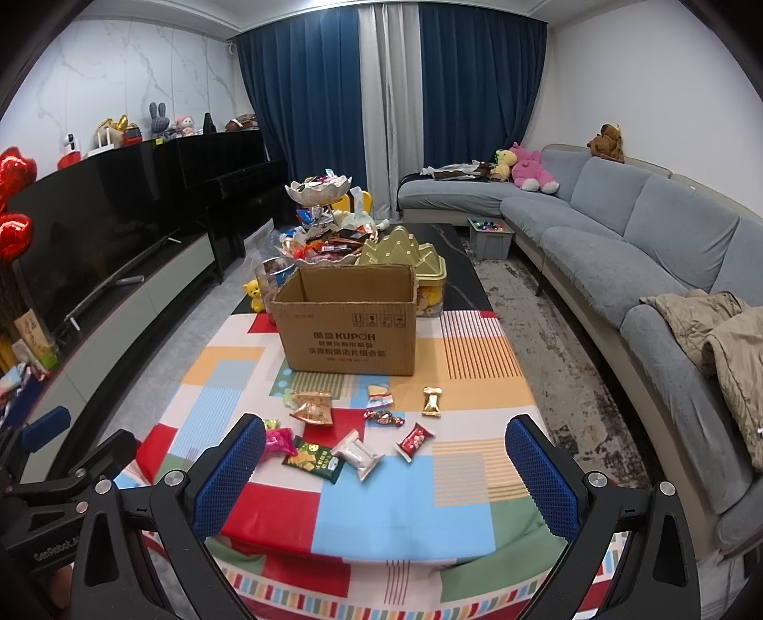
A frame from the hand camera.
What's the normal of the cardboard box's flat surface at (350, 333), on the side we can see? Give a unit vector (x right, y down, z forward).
[-0.10, 0.54, -0.83]
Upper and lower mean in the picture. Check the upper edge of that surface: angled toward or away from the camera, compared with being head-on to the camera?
Toward the camera
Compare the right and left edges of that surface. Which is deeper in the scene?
The left edge
